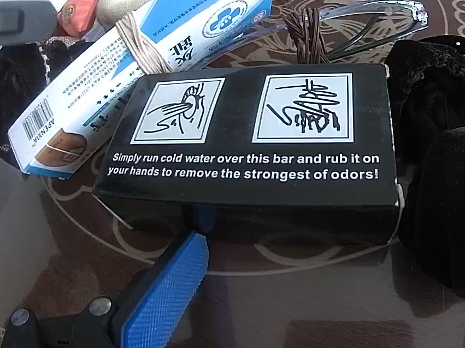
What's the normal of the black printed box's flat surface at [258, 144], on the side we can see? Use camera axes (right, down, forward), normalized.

[-0.29, -0.48, -0.82]

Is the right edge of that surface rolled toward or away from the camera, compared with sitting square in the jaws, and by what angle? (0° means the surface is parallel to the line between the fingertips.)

1° toward

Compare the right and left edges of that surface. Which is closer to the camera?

right

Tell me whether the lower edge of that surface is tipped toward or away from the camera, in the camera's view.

toward

